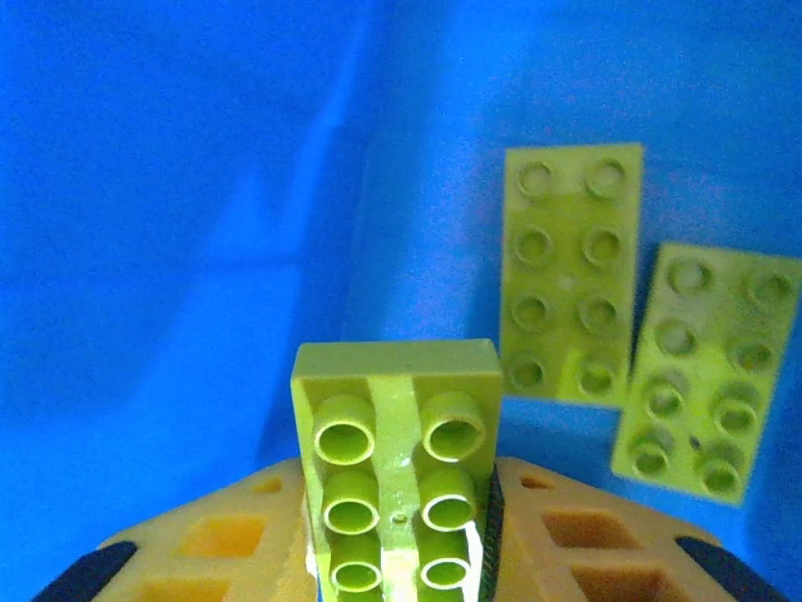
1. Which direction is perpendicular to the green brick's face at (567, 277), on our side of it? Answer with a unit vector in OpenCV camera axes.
[-0.31, 0.14, -0.94]
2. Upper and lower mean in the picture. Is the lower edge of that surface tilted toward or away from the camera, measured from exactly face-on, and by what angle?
5° away from the camera
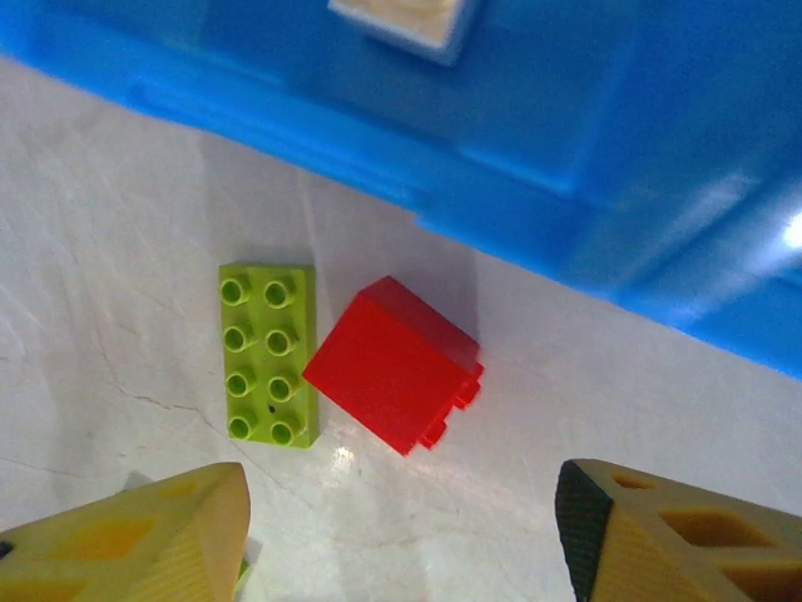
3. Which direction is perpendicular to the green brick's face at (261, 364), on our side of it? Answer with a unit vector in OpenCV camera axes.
[-0.20, 0.18, -0.96]
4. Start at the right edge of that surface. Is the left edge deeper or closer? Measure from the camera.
Deeper
